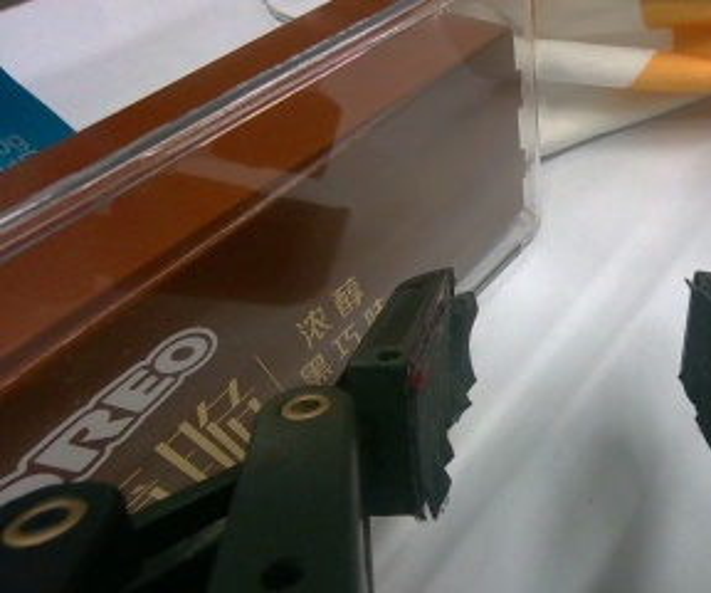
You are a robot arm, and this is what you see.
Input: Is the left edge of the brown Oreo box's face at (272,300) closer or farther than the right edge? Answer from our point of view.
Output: closer
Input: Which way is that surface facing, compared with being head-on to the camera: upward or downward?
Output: downward
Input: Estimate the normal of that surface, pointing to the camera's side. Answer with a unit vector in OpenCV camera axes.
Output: (0.65, 0.41, -0.64)
